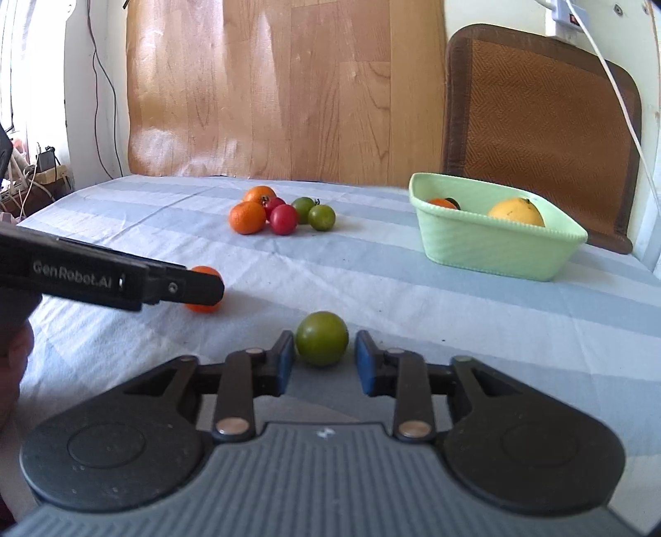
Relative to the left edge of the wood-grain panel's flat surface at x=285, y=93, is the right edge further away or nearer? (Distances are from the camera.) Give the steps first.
Normal (right, down, forward): (-0.33, 0.46, -0.82)
Result: nearer

